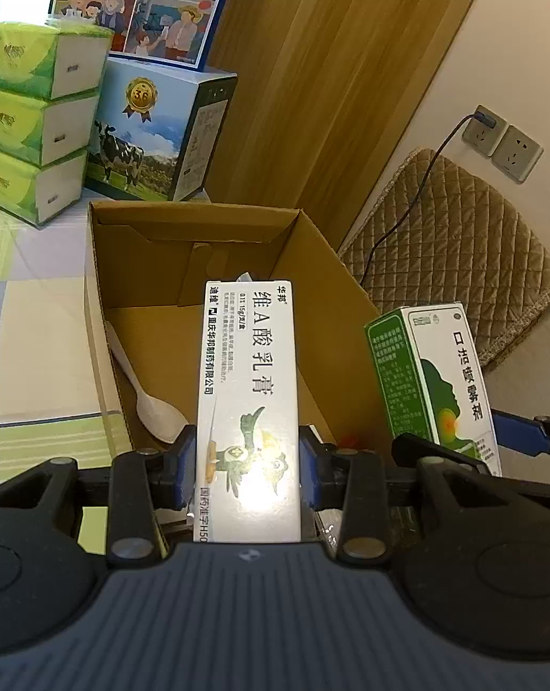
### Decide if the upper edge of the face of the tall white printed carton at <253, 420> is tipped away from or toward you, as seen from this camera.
Away.

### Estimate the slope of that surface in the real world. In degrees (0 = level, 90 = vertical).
23°.

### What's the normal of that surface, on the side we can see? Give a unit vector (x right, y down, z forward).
[0.03, -0.44, -0.90]

